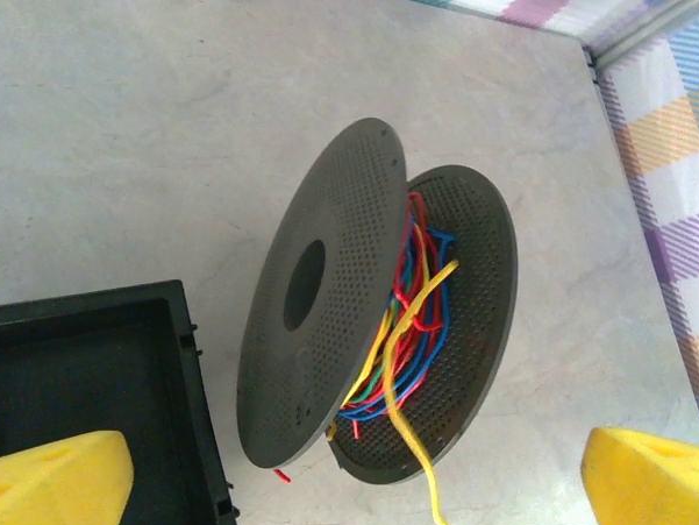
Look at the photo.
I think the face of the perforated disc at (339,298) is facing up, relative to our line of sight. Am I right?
yes
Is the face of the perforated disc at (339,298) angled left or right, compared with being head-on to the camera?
left
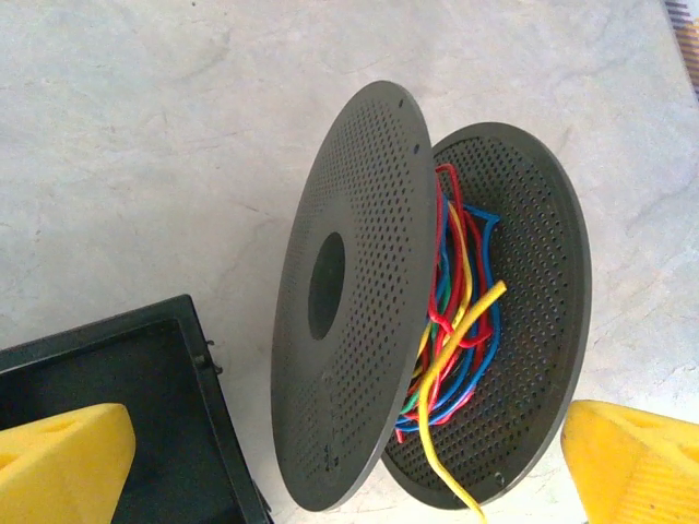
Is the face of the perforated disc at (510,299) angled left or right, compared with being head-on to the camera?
left
